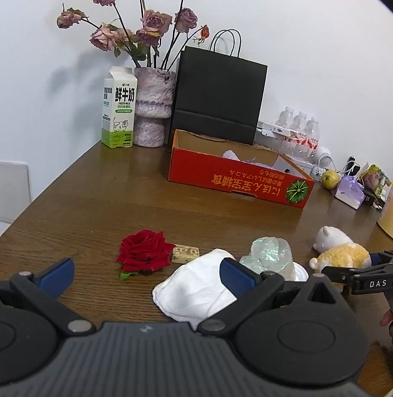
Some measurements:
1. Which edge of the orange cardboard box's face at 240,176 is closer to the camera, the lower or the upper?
Upper.
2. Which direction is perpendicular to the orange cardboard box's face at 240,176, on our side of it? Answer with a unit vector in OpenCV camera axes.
(0.04, 0.48, -0.88)
